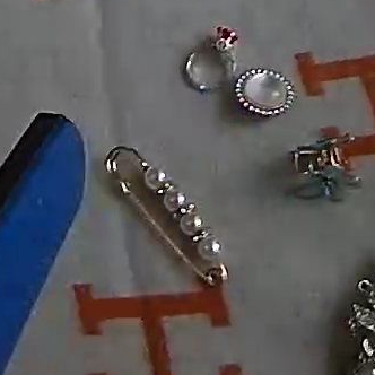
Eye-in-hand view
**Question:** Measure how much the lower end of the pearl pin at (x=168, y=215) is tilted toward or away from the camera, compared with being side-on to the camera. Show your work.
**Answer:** Ends: lower (x=225, y=281); upper (x=113, y=147)
Axis, upper to lower (right, down, forward): x=0.62, y=0.74, z=-0.27
Result: toward the camera by 15°

